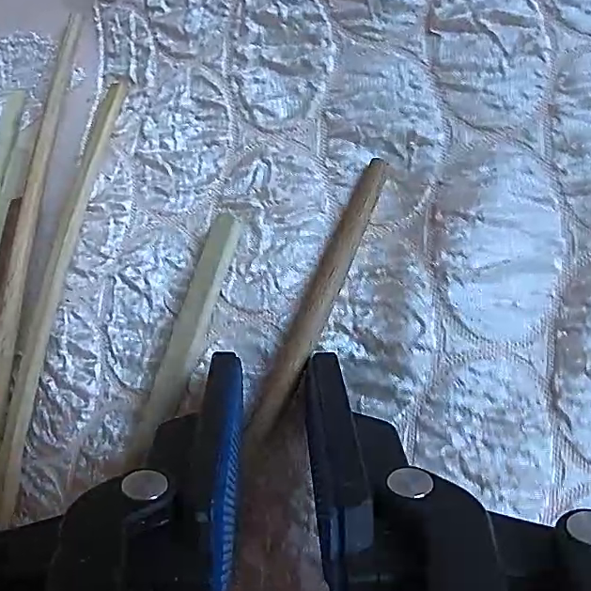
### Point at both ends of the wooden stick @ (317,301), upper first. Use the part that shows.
(380,159) and (250,442)

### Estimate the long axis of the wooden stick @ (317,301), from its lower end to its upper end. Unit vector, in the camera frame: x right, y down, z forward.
x=0.42, y=-0.90, z=0.11

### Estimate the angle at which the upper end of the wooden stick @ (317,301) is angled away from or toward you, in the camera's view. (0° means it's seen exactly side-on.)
away by 7°

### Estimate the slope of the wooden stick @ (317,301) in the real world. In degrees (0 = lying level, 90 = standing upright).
0°

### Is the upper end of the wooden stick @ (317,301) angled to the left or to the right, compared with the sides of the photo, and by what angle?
right by 25°

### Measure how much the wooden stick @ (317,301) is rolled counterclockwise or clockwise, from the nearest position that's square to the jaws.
CW by 28°

